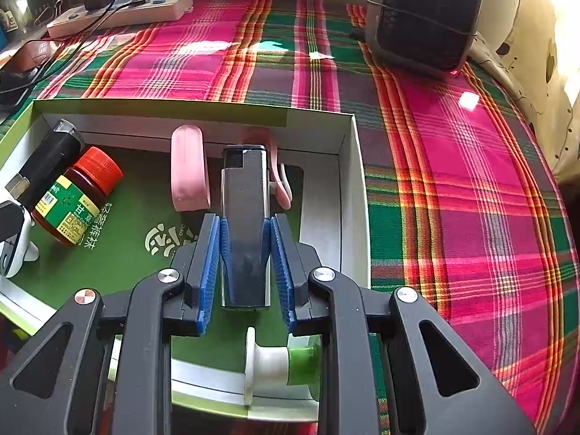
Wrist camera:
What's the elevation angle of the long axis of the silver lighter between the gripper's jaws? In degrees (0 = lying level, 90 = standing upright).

19°

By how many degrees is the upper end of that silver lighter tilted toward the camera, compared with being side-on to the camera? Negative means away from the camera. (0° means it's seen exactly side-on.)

-7

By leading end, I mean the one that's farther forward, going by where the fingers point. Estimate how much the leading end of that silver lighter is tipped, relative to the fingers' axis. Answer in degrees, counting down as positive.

-53

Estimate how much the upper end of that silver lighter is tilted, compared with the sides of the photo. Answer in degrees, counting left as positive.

0

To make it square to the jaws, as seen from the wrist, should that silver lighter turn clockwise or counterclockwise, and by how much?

0°

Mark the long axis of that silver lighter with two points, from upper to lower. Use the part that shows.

[244, 144] and [244, 309]

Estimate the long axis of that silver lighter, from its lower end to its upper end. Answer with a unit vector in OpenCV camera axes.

(-0.04, -0.99, 0.14)

